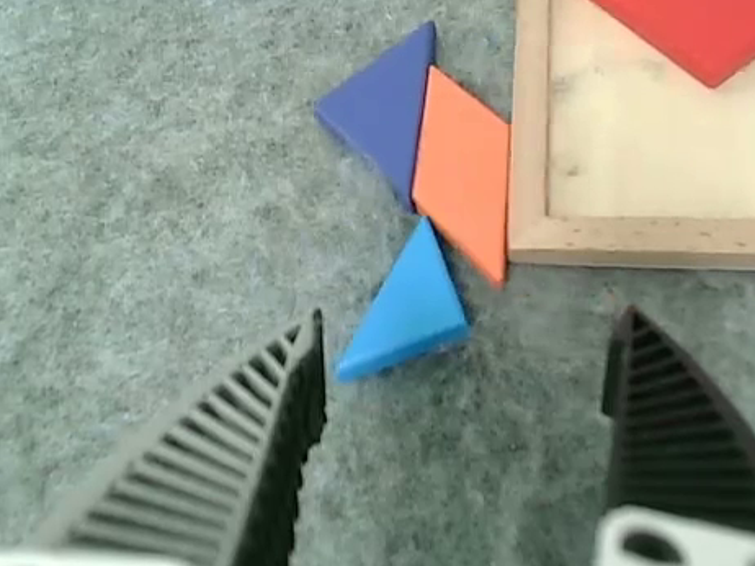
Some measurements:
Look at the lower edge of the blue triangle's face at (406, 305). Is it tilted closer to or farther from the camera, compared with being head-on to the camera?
Closer

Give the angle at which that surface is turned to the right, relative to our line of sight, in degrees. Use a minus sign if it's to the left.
-15

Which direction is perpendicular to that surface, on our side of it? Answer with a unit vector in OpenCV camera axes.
x=-0.27, y=-0.45, z=-0.85

